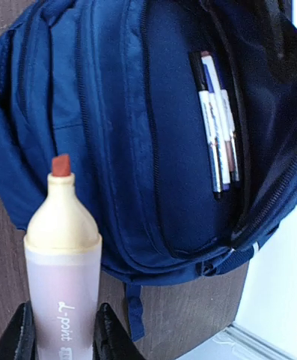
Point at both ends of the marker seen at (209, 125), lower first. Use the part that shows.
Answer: (216, 198) and (193, 52)
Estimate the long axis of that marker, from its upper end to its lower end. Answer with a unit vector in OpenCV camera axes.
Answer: x=0.12, y=0.98, z=0.15
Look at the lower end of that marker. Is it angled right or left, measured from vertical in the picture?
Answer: right
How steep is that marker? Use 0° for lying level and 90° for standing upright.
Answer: 3°
